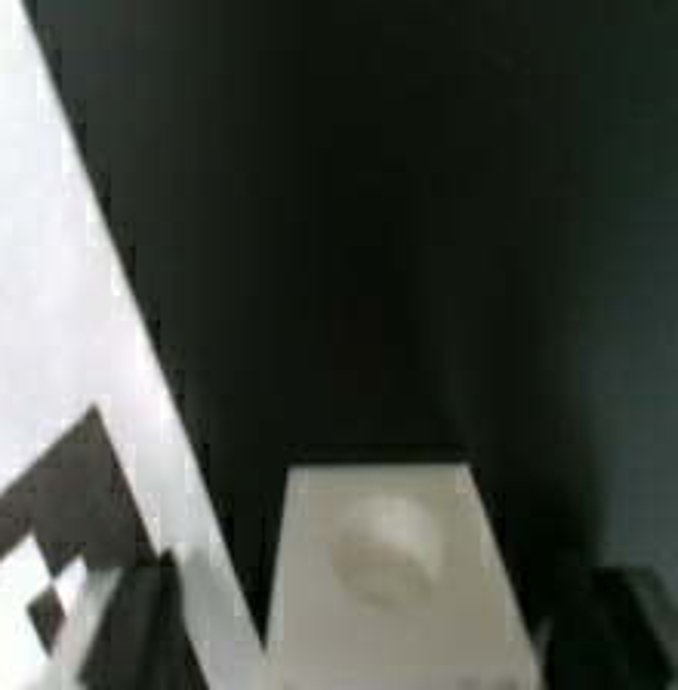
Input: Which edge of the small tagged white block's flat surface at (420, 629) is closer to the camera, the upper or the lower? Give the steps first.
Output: Normal (right, down, forward): [-0.02, -0.96, -0.28]
Result: Lower
